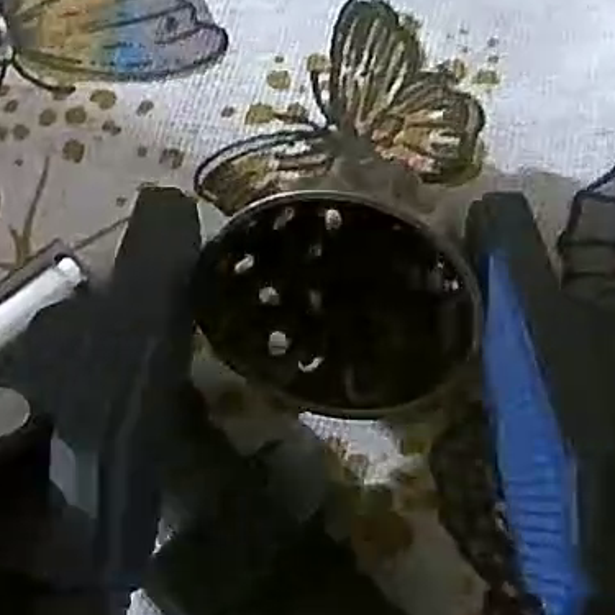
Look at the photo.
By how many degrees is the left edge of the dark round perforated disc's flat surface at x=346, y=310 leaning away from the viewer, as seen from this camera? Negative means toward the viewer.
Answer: 6
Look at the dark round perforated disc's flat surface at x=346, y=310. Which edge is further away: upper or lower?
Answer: Lower
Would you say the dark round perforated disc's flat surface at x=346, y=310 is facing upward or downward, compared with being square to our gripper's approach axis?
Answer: Up
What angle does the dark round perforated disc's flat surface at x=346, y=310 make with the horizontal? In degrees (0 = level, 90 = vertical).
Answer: 40 deg
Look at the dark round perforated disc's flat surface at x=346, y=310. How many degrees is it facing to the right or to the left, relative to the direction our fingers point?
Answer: 7 deg left
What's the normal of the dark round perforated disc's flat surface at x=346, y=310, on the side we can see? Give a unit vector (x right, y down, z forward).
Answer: [-0.13, 0.30, -0.94]
